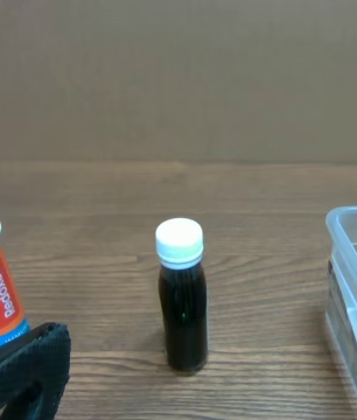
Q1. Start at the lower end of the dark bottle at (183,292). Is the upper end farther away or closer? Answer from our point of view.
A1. Closer

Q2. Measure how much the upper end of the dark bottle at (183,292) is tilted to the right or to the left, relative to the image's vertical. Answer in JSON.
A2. {"direction": "left", "degrees": 3}

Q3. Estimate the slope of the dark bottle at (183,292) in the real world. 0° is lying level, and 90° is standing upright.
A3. 82°

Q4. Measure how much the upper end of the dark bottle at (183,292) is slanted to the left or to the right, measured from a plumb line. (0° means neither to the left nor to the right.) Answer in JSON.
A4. {"direction": "right", "degrees": 1}

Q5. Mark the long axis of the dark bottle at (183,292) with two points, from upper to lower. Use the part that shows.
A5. (180,218) and (187,372)

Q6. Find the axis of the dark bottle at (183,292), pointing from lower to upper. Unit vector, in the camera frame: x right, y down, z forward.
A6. [-0.04, -0.93, -0.37]

